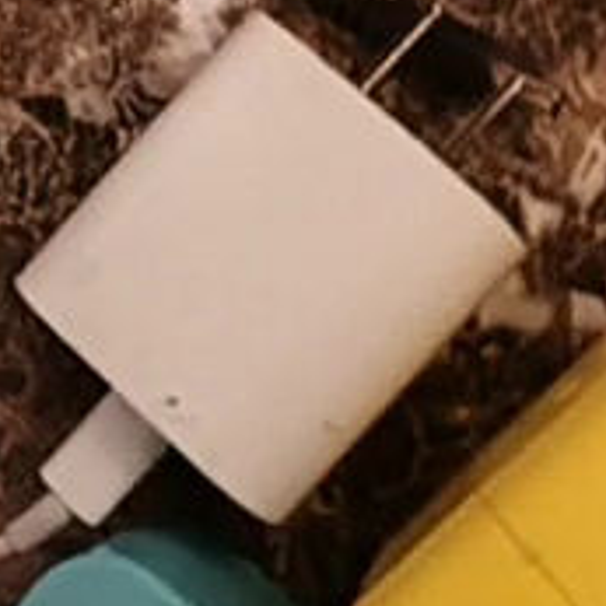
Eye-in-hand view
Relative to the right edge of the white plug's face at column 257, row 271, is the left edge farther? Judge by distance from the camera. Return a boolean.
True
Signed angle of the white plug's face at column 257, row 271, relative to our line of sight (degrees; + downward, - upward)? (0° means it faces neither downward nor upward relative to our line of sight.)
-4
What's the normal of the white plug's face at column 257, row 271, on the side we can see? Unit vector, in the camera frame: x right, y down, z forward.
x=-0.11, y=-0.04, z=-0.99
